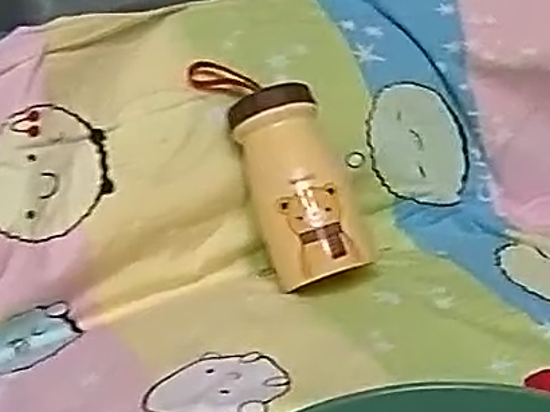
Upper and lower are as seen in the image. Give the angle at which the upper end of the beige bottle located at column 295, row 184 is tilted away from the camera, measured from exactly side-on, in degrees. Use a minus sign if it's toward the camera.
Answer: 16
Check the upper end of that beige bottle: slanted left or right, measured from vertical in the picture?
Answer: left
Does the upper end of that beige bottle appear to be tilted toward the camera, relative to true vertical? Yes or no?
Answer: no
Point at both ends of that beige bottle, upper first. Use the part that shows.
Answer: column 262, row 85 and column 327, row 283
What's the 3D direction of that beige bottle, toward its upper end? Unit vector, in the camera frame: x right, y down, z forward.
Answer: [-0.29, -0.92, 0.26]
